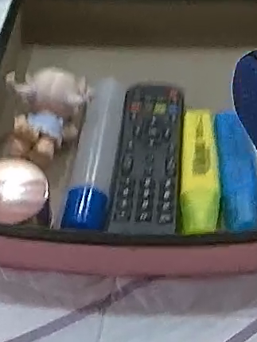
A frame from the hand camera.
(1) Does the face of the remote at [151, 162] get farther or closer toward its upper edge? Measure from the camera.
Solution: Farther
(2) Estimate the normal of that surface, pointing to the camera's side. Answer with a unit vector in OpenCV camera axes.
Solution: x=0.02, y=-0.58, z=-0.82
